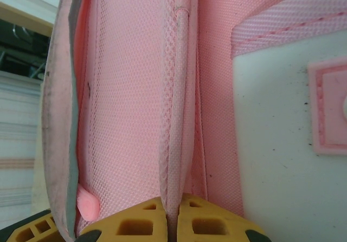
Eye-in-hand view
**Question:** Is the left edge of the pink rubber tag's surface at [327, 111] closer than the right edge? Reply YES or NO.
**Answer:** NO

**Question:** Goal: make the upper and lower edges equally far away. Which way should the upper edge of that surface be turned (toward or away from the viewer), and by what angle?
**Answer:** turn it toward the viewer by 3 degrees

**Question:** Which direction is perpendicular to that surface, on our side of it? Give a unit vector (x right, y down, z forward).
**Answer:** x=-0.71, y=-0.01, z=-0.70

